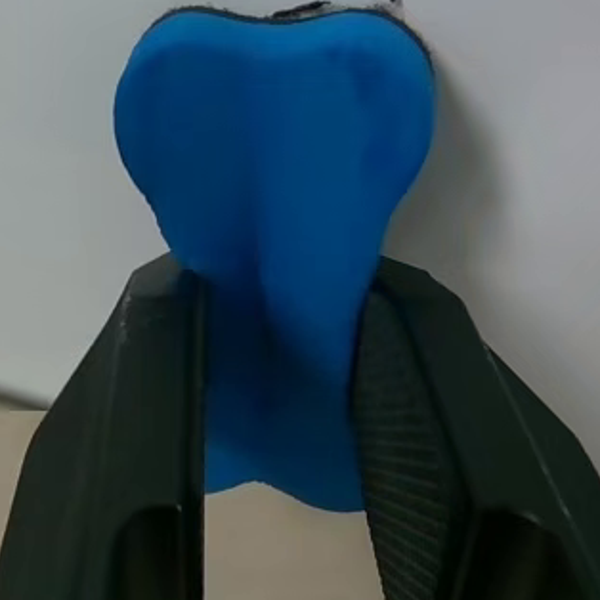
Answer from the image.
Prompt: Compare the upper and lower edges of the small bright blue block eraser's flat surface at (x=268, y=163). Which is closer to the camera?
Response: The upper edge.

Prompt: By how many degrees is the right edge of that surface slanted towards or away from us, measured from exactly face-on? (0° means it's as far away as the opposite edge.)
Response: Towards us by 7 degrees.

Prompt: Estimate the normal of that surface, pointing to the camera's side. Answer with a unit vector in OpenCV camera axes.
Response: (-0.08, 0.42, -0.91)

